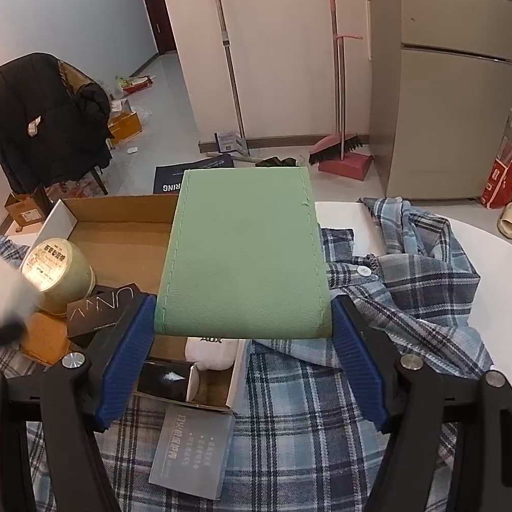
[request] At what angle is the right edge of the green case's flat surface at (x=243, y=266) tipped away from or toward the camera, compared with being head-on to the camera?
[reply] Toward by 3 degrees
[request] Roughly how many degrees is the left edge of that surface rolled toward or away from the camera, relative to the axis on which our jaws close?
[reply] Away by 3 degrees
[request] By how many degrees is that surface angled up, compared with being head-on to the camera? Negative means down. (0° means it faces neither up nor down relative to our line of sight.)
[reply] 31
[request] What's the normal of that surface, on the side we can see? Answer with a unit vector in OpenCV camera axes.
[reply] x=-0.01, y=-0.54, z=-0.84
